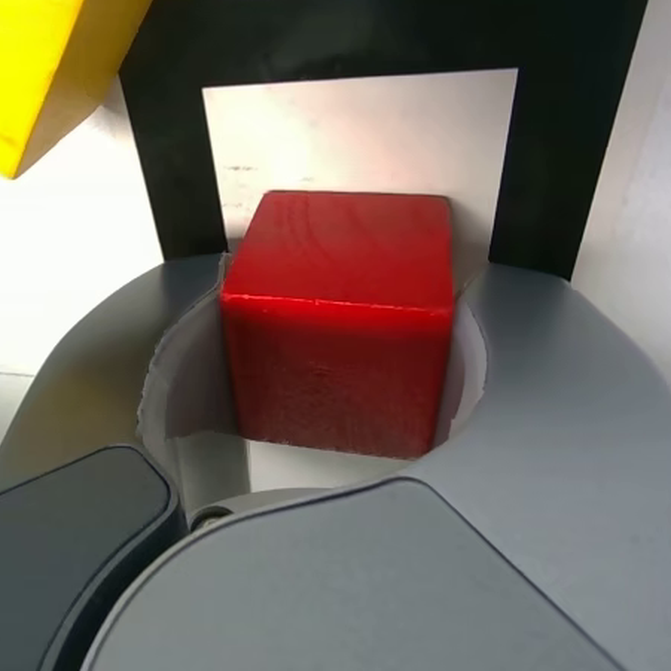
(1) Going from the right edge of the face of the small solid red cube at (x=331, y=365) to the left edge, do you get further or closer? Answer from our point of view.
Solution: further
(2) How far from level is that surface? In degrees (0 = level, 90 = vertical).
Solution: 4 deg
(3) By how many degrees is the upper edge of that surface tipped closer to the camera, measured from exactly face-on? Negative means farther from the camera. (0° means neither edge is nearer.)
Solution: 41
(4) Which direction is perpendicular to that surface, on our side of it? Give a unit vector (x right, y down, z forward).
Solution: (-0.12, 0.61, -0.79)
